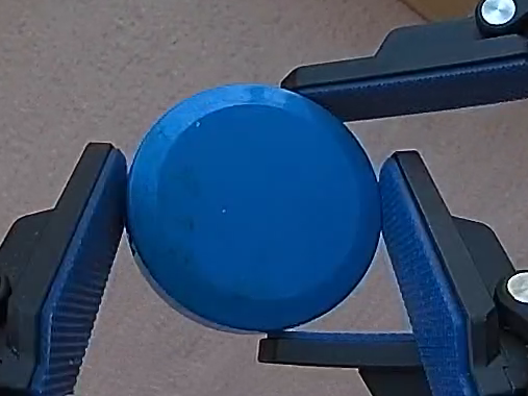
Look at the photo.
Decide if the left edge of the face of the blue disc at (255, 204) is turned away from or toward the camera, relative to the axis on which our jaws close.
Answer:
toward
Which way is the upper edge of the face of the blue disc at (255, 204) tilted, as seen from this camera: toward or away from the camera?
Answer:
away
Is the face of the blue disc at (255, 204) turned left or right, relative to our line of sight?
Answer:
right
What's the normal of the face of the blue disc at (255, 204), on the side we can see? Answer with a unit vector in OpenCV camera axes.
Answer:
(0.20, -0.23, -0.95)
